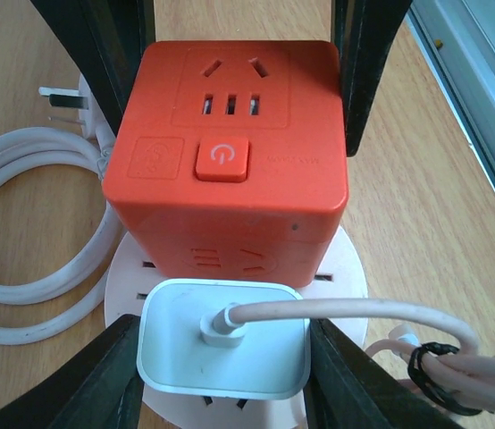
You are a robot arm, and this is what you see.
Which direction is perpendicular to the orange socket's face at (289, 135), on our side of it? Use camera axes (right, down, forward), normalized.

x=-0.02, y=-0.45, z=-0.90

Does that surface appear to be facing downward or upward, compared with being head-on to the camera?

Up.

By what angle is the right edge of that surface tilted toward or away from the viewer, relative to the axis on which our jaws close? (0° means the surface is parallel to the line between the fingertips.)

Toward by 4 deg.

